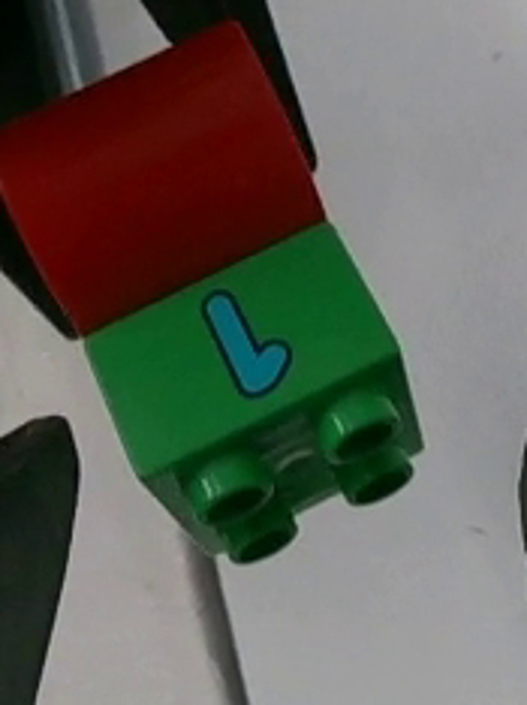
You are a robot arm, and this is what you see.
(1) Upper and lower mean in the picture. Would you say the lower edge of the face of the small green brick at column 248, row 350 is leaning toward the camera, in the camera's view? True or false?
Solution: True
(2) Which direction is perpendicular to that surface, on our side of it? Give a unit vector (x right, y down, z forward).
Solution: [-0.18, -0.37, -0.91]
